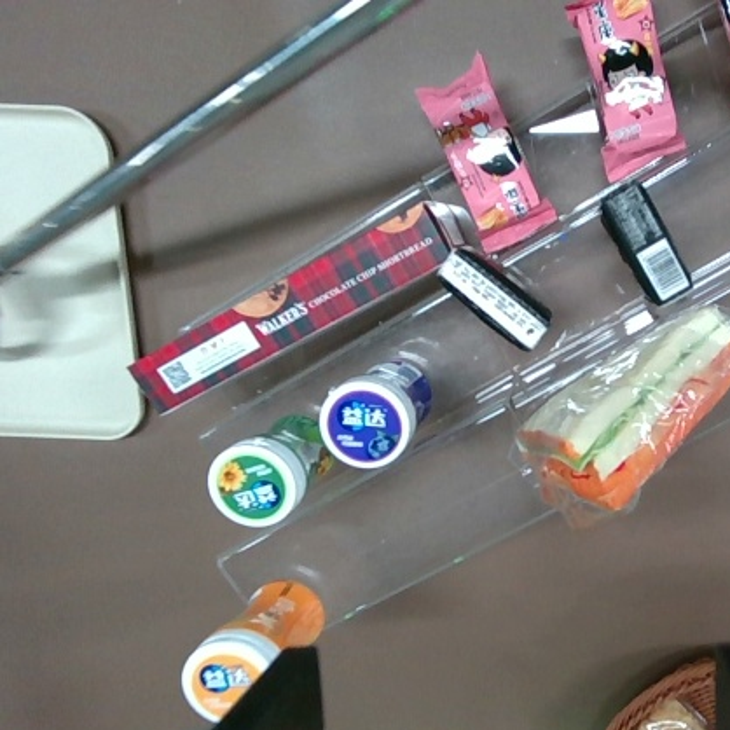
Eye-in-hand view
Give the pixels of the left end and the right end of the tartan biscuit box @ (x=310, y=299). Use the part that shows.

(x=143, y=391) and (x=461, y=217)

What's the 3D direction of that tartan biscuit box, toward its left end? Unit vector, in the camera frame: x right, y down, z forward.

x=-0.83, y=0.46, z=0.32

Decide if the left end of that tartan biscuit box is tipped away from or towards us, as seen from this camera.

Away from us.

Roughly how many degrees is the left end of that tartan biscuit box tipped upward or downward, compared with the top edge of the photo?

Downward by 29°.

